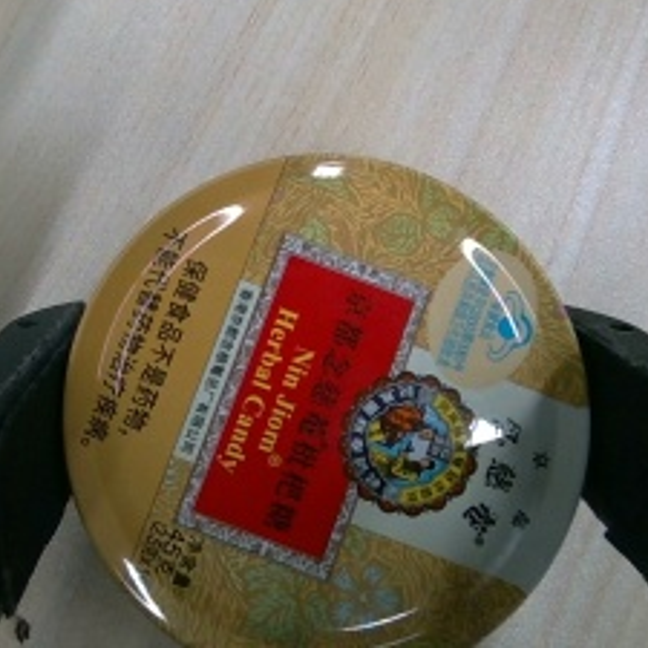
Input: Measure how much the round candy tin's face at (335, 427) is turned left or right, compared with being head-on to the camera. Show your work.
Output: Normal (right, down, forward): x=0.10, y=-0.05, z=-0.99
Result: right by 7 degrees
